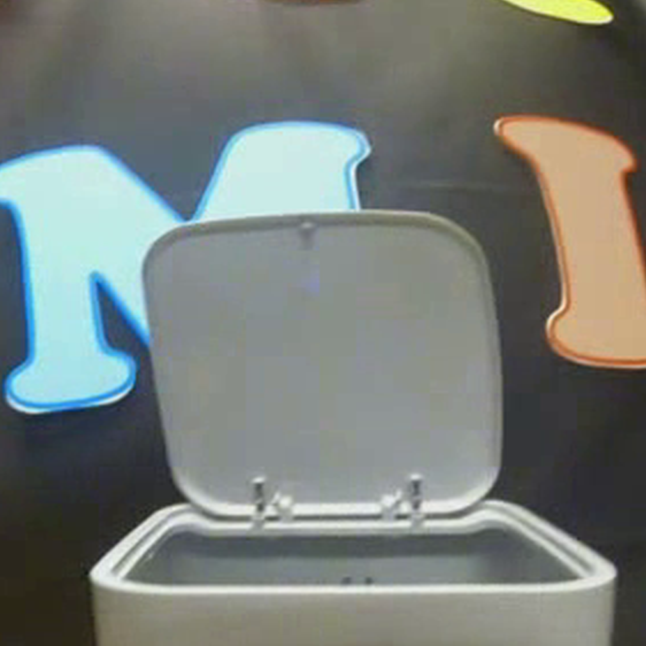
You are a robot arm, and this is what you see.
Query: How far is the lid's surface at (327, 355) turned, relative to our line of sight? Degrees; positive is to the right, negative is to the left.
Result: 2
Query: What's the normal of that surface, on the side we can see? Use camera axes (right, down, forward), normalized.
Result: [0.04, -0.04, -1.00]
